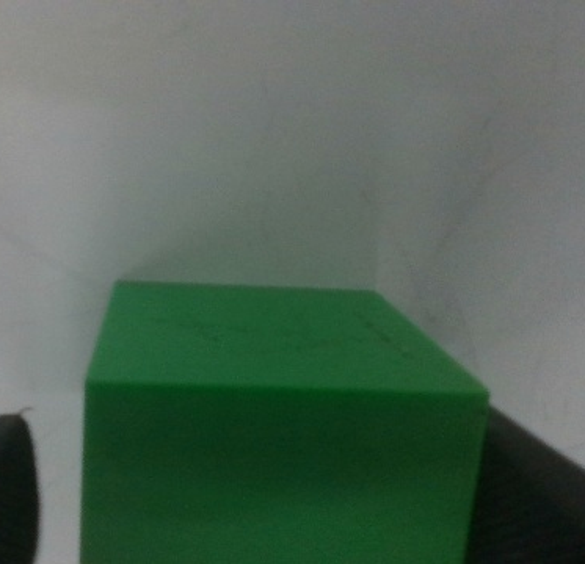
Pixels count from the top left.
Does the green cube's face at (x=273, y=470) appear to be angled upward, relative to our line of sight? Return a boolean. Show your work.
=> Normal (right, down, forward): (0.22, 0.18, -0.96)
Result: false
